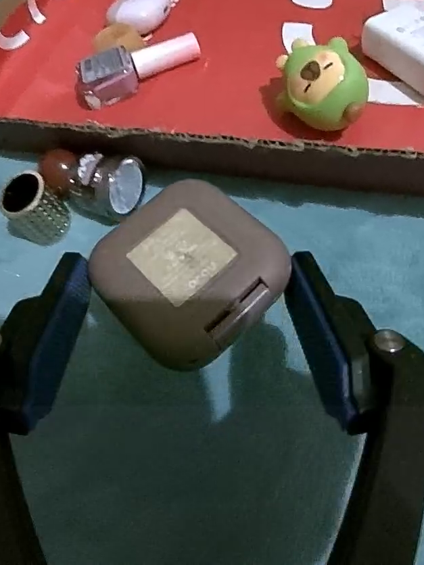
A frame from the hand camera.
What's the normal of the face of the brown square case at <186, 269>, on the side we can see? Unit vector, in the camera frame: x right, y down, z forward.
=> x=-0.05, y=-0.37, z=-0.93
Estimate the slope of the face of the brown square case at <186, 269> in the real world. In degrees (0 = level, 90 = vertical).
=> 8 degrees
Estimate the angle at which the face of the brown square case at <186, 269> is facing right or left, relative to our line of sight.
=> left by 6 degrees
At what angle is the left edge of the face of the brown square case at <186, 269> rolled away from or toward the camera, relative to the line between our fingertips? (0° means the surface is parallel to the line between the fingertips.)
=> away by 6 degrees
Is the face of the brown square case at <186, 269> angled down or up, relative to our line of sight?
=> up
